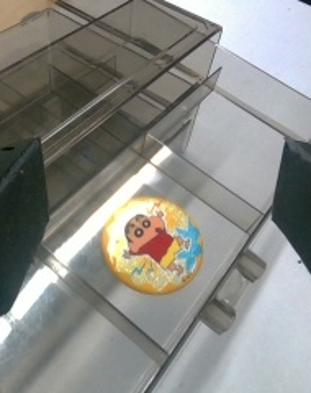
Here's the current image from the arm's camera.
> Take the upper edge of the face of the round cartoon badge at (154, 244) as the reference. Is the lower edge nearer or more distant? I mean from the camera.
Nearer.
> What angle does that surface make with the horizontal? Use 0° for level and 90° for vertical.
4 degrees.
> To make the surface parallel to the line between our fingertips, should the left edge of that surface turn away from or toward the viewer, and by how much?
Turn it 7 degrees away from the viewer.
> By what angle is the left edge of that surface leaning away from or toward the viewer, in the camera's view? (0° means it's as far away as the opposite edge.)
11 degrees toward the viewer.
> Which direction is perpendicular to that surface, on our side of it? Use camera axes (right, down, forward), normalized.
(0.17, -0.51, -0.84)
